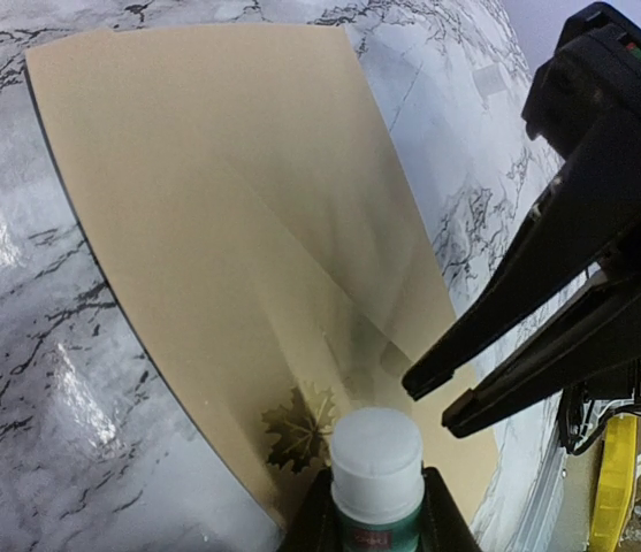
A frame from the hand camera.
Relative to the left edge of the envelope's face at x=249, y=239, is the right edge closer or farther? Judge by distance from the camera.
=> Farther.
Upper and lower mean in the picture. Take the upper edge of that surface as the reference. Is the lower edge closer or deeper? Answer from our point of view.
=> Closer.
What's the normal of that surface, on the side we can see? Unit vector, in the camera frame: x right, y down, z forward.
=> (0.68, -0.12, -0.72)
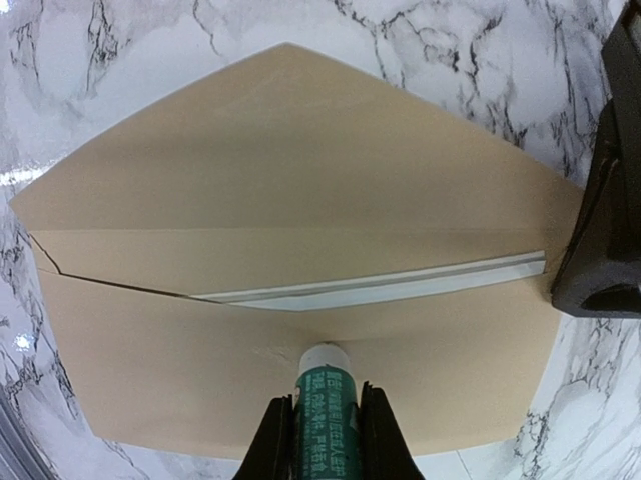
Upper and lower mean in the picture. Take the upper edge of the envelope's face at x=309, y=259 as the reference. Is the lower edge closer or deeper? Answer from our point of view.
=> Deeper.
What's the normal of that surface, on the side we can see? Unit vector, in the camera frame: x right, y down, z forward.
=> (0.02, 0.28, -0.96)
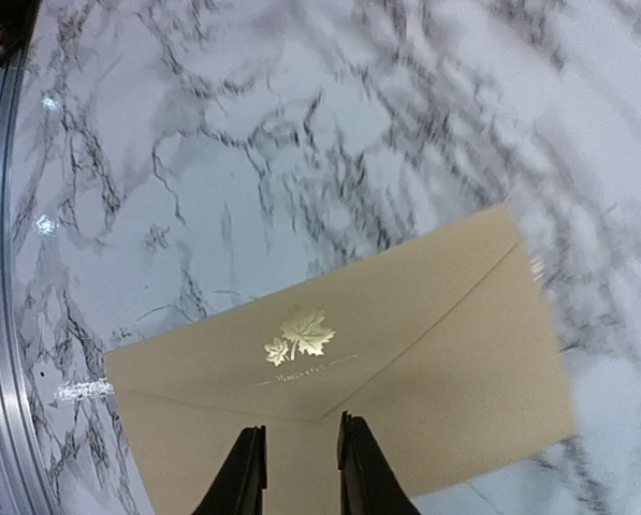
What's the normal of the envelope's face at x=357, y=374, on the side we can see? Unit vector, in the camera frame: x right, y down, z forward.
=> (-0.19, -0.15, -0.97)
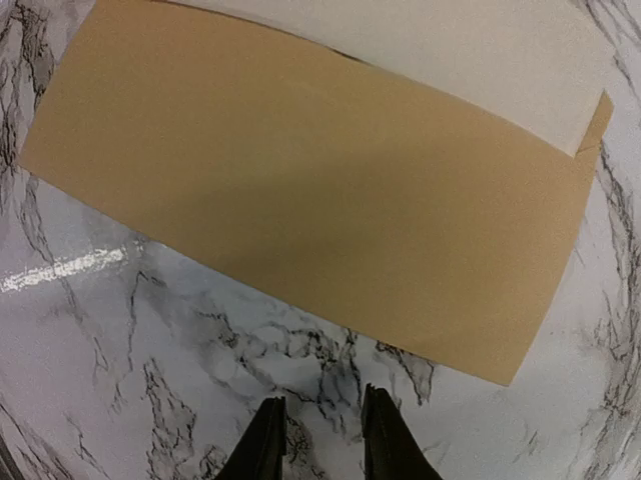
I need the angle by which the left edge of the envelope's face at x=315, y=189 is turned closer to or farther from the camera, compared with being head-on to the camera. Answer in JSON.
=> {"direction": "closer", "degrees": 2}
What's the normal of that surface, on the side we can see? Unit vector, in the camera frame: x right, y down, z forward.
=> (0.05, 0.05, -1.00)
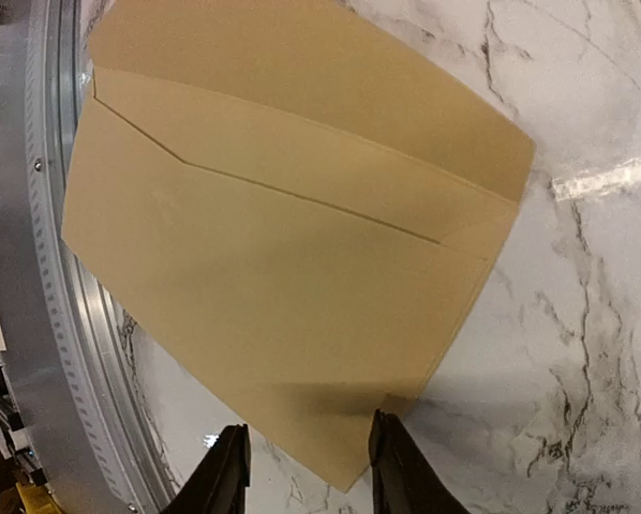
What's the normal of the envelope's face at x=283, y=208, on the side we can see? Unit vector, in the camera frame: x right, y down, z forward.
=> (-0.49, 0.12, -0.86)
